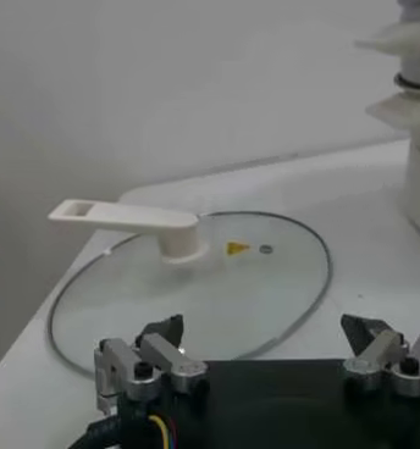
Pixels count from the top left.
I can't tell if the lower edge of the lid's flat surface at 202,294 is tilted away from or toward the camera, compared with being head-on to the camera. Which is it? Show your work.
Normal (right, down, forward): (-0.22, -0.88, -0.42)
Result: Toward the camera
